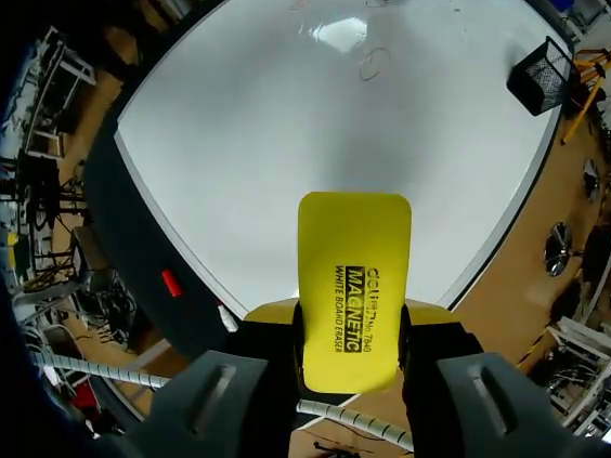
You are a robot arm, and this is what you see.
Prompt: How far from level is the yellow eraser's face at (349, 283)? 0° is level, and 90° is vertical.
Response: 5 degrees.

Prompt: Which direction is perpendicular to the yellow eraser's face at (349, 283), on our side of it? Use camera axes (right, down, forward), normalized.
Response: x=-0.18, y=0.00, z=-0.98

